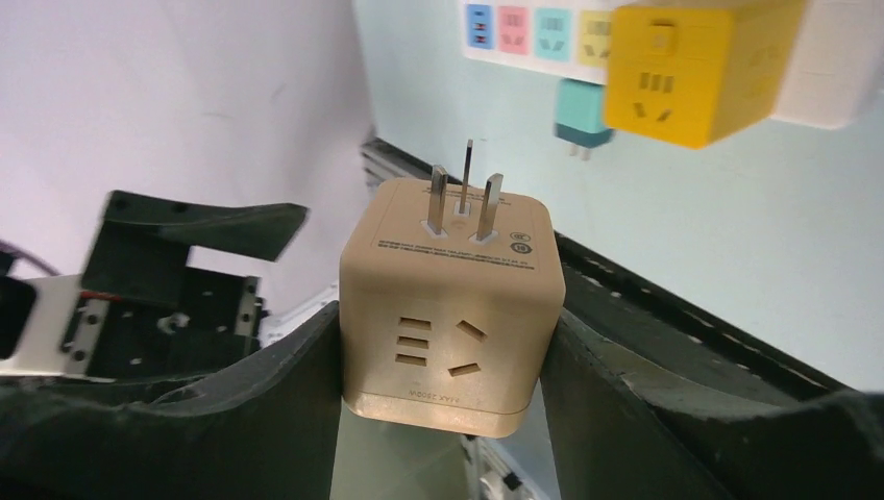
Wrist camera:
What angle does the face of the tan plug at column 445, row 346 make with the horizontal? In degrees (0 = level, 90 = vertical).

51°

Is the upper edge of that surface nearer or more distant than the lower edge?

nearer

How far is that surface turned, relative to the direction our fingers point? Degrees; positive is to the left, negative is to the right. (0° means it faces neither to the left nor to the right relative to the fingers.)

5

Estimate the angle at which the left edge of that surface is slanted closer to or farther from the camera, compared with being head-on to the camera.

farther from the camera by 7°

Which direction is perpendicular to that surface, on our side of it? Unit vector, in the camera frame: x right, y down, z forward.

[-0.09, 0.52, -0.85]

